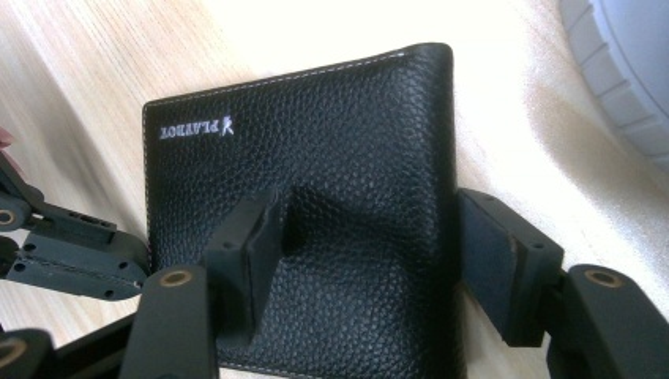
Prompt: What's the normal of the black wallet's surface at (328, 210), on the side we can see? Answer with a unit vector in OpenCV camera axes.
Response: (-0.36, 0.05, -0.93)

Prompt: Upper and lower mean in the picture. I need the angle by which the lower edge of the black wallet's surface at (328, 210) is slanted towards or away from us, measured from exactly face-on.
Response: 6° away

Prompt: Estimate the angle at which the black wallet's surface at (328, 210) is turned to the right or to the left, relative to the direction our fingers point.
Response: 22° left

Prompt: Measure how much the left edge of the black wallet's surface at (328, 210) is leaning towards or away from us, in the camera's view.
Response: 22° away

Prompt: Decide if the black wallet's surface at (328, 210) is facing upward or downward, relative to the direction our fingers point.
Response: up

